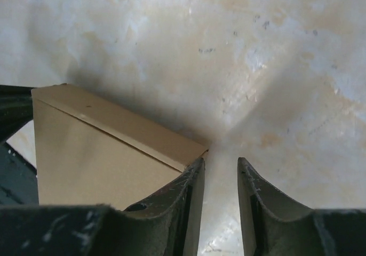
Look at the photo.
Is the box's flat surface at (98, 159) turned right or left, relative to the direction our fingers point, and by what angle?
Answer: Left by 21°
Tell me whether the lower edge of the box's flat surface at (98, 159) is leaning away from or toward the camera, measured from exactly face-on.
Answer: Away
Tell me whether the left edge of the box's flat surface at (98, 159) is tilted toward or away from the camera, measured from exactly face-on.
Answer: Away
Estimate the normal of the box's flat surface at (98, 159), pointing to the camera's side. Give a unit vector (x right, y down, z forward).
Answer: [-0.47, 0.30, -0.83]
